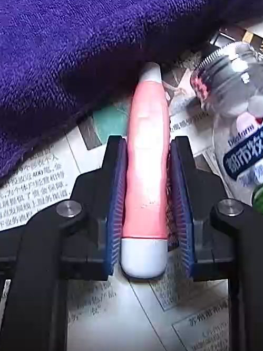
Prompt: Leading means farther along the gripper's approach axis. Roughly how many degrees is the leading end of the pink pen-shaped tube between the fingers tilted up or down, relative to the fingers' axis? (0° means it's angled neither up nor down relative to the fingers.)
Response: up by 44 degrees

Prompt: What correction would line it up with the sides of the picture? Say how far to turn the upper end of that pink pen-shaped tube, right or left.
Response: turn it left by 3 degrees

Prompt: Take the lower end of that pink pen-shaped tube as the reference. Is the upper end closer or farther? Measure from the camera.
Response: farther

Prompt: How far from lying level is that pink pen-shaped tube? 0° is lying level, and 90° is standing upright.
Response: 3 degrees

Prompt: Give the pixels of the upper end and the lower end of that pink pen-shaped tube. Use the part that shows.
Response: column 152, row 63 and column 142, row 281

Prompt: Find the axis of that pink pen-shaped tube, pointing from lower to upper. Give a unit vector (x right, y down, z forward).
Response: (0.06, -0.98, 0.19)

